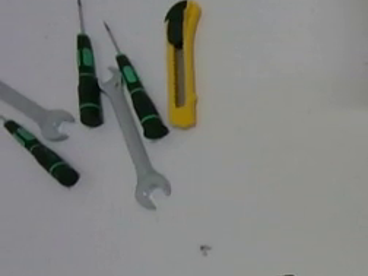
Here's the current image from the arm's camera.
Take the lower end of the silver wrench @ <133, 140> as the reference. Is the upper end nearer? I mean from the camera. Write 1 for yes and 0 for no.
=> 0
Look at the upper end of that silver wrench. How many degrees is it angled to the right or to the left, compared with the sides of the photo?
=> To the left by 21°
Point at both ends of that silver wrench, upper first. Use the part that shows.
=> <105, 68> and <159, 207>
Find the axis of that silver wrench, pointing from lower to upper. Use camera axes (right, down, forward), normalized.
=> x=-0.28, y=-0.78, z=0.56
